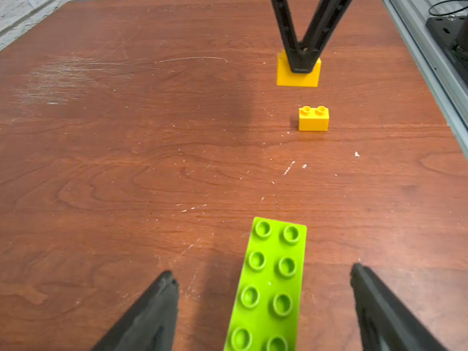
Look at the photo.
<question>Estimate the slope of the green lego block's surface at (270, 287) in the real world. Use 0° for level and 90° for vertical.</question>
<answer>5°</answer>
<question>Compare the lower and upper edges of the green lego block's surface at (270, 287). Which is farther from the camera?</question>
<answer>Upper</answer>
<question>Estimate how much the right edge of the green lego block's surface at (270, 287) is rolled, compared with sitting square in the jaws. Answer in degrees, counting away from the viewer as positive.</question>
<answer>-8</answer>
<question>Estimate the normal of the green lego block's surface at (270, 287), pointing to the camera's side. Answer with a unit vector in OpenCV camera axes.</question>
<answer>(-0.24, -0.60, -0.77)</answer>
